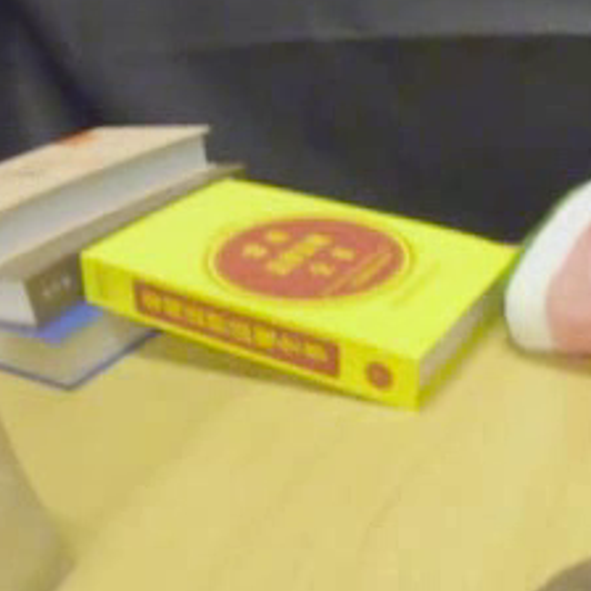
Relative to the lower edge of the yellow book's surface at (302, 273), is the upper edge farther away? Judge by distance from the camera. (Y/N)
Y
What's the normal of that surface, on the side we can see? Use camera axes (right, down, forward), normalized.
(-0.04, -0.85, -0.53)
